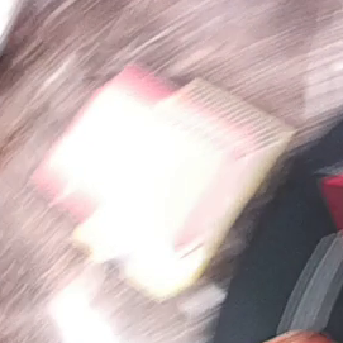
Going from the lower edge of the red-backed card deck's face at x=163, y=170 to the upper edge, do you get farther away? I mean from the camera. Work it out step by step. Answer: Normal (right, down, forward): x=-0.15, y=-0.15, z=-0.98
Result: Yes
